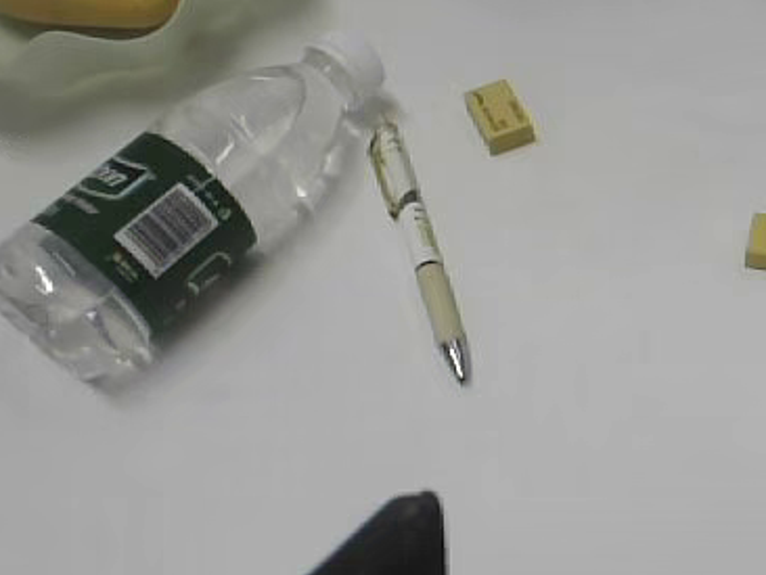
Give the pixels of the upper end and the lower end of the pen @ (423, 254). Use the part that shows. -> (378, 122) and (466, 382)
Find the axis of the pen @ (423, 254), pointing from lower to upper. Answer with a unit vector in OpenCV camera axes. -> (-0.22, -0.75, 0.62)
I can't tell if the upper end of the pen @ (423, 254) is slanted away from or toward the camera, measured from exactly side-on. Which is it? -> away from the camera
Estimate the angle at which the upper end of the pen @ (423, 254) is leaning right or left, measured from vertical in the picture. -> left by 19 degrees
